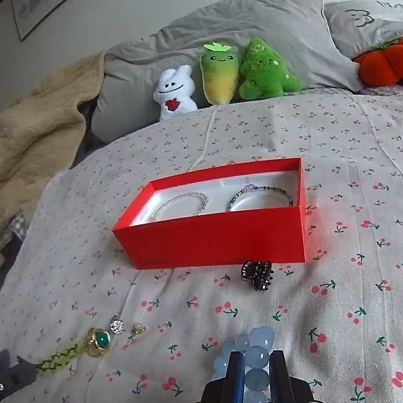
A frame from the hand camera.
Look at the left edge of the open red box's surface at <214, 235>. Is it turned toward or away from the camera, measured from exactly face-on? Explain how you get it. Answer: Normal (right, down, forward): (-0.30, 0.53, -0.79)
Result: Away
